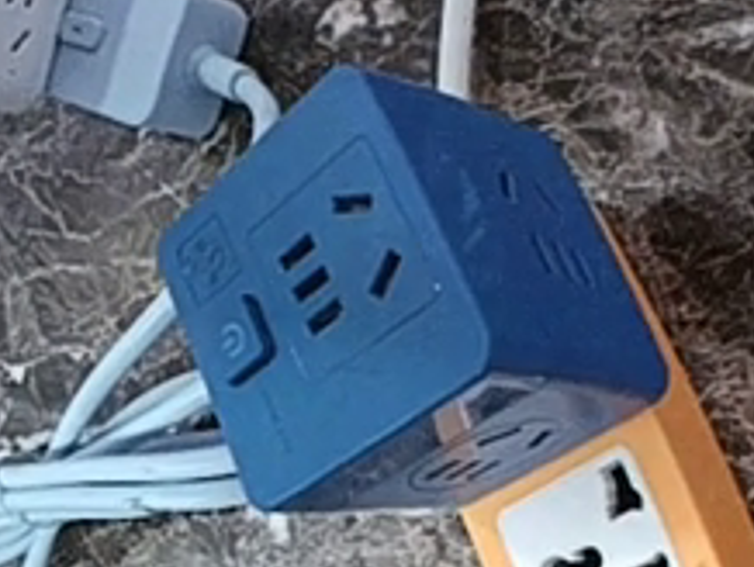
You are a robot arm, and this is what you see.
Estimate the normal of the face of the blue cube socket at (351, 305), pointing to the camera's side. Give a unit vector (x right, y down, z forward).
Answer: [-0.62, -0.10, -0.78]
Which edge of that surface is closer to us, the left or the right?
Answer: The right edge
